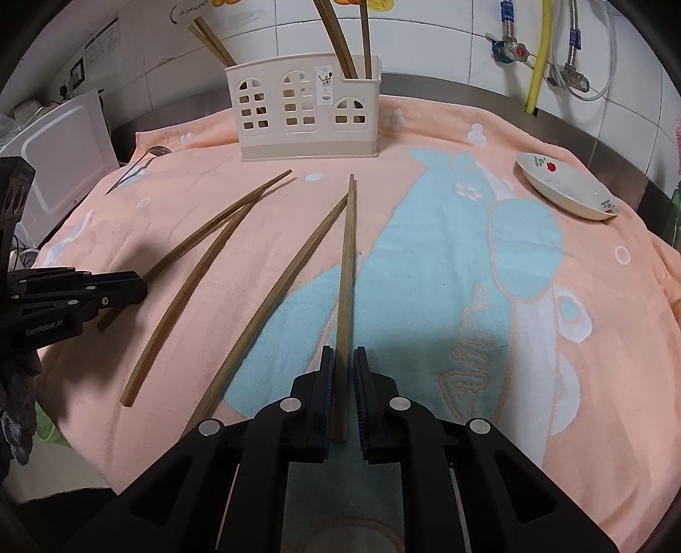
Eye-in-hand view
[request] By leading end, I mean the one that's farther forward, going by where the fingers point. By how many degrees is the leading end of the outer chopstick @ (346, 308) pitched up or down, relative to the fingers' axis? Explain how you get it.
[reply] Ends: upper (353, 175); lower (338, 442)
Axis, lower to upper (right, down, forward): (0.06, -0.73, 0.69)
Fingers: (0.00, -0.21, 0.98)
Result: up by 35°
